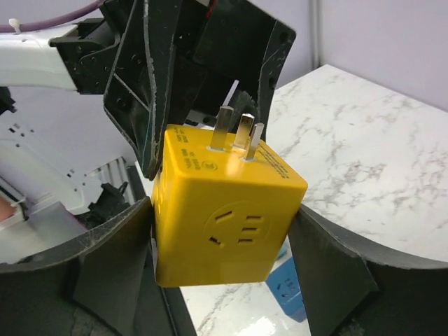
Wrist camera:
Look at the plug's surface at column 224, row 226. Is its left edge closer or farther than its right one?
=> closer
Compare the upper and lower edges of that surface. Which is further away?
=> lower
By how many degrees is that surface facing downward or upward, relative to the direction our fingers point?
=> up by 20 degrees
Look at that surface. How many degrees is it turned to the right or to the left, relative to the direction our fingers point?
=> right by 15 degrees
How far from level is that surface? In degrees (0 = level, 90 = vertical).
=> 80 degrees
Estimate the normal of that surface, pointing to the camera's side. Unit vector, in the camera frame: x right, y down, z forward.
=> [0.26, 0.48, -0.84]
